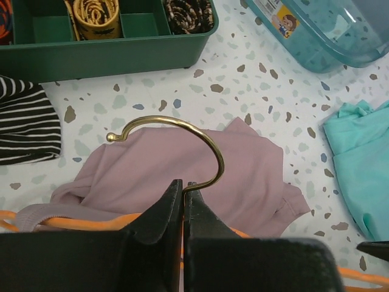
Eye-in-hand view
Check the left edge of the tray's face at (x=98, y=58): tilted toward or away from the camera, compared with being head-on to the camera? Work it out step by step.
Normal (right, down, forward): (0.23, 0.96, -0.13)
Result: toward
